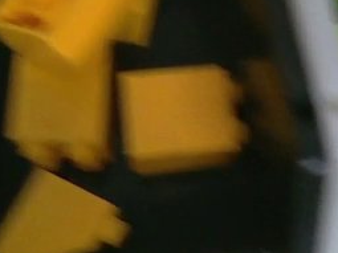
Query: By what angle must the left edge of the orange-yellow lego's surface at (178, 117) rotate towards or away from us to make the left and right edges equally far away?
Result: turn it away from us by 2°
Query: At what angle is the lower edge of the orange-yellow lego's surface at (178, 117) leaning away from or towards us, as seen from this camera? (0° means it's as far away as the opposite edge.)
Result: towards by 16°
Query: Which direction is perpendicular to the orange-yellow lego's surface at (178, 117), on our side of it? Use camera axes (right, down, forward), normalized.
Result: (0.01, -0.26, -0.97)
